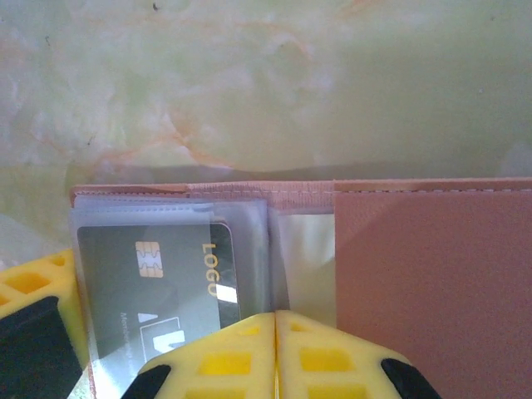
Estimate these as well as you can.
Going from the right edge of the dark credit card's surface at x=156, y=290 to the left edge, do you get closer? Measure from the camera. No.
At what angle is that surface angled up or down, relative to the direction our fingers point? 16 deg up.
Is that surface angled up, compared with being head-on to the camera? No.
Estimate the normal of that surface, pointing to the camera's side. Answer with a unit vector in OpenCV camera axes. [-0.27, 0.15, -0.95]
